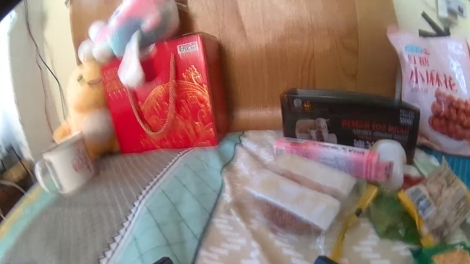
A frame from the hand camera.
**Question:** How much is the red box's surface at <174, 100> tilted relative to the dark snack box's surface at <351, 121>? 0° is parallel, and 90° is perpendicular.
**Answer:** 6°.

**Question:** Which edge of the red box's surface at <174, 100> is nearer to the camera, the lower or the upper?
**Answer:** Upper.

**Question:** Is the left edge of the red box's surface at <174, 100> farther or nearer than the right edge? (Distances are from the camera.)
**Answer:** Farther.

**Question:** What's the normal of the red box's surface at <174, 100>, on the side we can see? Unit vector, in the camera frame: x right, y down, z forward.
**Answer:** [-0.13, 0.31, -0.94]

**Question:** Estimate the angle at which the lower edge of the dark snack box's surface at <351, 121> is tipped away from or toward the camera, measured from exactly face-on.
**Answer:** 11° away.

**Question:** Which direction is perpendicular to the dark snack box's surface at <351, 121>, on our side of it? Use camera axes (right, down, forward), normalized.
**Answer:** [-0.18, 0.23, -0.96]

